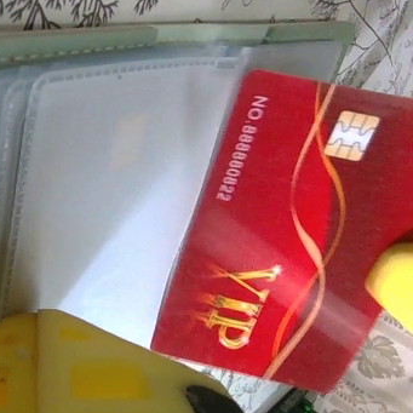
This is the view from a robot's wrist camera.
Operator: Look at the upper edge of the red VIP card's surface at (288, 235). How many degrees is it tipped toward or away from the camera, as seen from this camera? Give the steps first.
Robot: Normal (right, down, forward): (0.06, 0.34, -0.94)
Result: 23° toward
